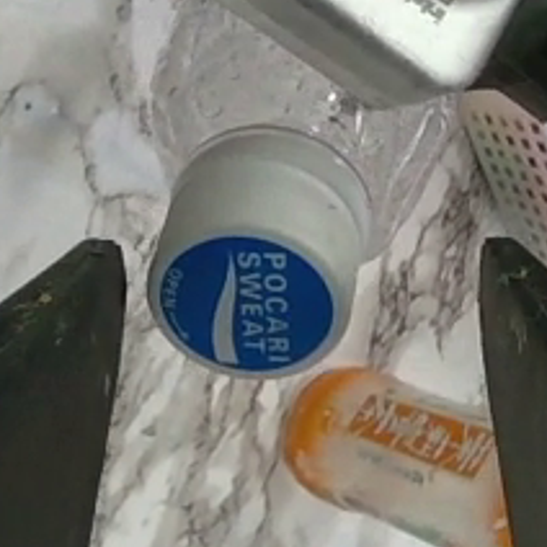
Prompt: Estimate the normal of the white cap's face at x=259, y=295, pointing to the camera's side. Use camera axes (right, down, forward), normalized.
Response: (-0.16, 0.54, -0.82)

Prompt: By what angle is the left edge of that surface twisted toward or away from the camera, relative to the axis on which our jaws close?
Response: away by 6°

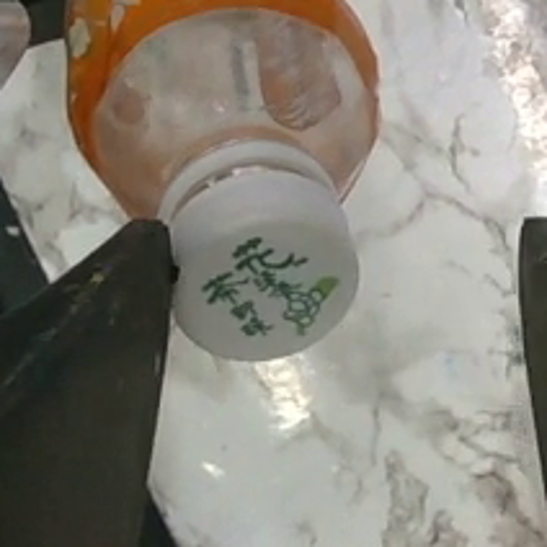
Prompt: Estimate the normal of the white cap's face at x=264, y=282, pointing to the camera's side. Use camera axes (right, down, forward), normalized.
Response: (0.22, 0.59, -0.78)

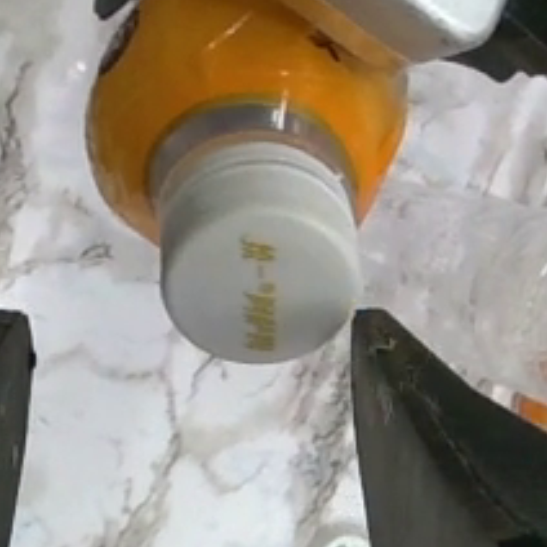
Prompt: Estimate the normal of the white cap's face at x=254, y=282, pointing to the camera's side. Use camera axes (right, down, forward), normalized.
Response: (0.05, 0.64, -0.77)

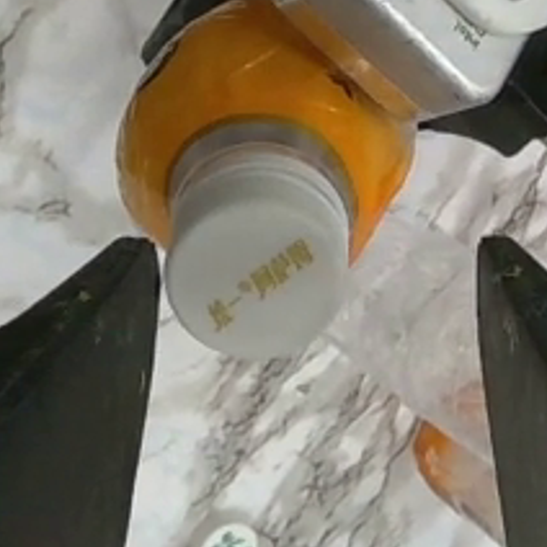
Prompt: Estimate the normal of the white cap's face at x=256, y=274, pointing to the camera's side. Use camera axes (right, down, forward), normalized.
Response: (-0.04, 0.50, -0.87)

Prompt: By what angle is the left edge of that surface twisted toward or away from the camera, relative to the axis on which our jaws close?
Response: toward by 2°

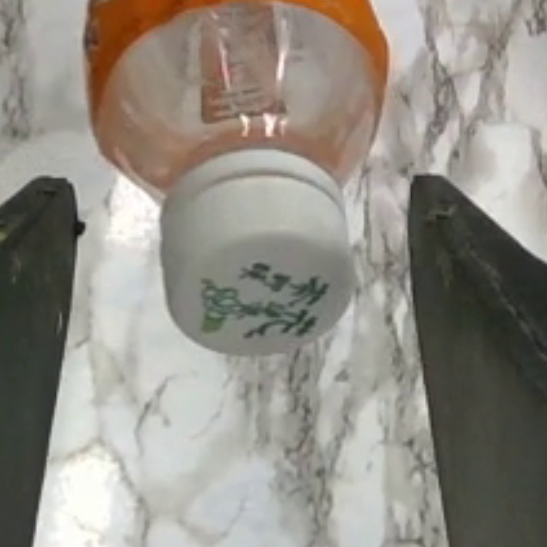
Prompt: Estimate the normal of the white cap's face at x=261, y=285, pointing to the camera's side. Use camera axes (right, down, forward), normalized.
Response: (0.19, 0.75, -0.64)

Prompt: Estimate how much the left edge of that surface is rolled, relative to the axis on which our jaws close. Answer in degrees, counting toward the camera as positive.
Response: 11

